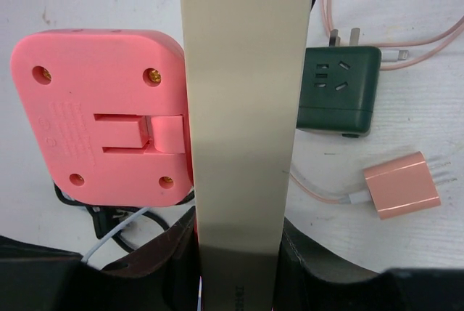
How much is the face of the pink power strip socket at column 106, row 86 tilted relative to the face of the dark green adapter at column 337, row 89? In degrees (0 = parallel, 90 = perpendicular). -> 36 degrees.
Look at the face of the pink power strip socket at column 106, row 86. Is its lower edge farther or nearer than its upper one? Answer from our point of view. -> Farther.
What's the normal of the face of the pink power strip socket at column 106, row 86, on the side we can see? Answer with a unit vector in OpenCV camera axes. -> (-0.06, 0.45, -0.89)
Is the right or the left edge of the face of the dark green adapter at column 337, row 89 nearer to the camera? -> Right.
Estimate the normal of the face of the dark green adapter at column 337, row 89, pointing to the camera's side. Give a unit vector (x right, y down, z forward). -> (-0.47, 0.00, -0.88)
